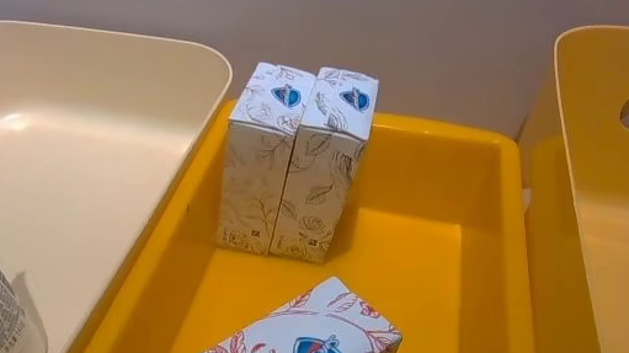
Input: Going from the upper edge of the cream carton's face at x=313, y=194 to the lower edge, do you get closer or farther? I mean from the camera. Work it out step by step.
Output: Normal (right, down, forward): x=-0.13, y=0.61, z=-0.78
Result: farther
